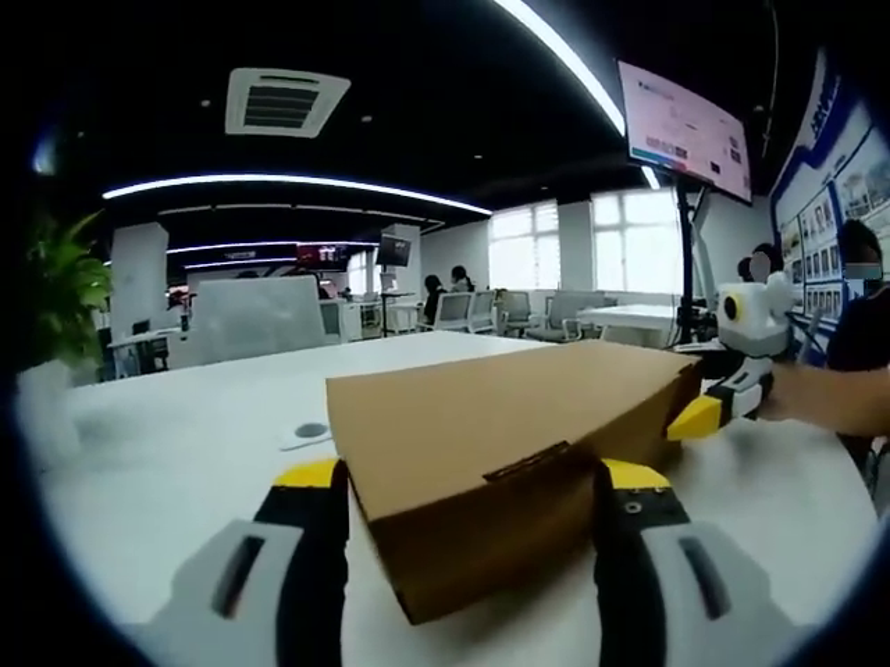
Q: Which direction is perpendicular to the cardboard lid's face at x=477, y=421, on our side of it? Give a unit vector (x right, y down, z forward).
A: [-0.02, -0.99, -0.15]
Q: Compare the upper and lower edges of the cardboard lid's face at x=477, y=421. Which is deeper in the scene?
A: The upper edge
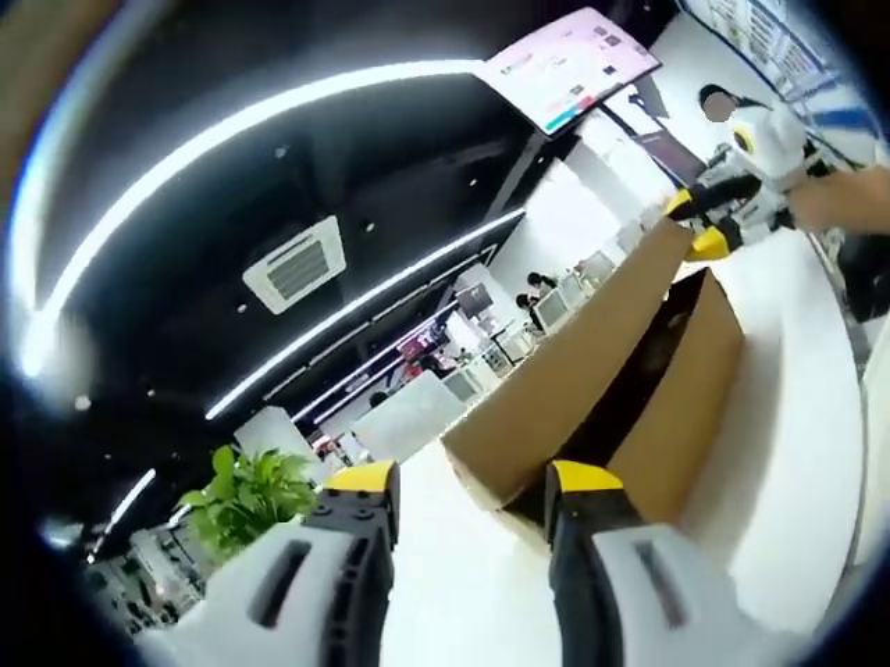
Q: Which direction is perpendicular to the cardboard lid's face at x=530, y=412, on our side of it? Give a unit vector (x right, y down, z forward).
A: [0.10, -0.51, -0.86]
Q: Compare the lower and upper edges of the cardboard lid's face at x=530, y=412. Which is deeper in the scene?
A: The upper edge
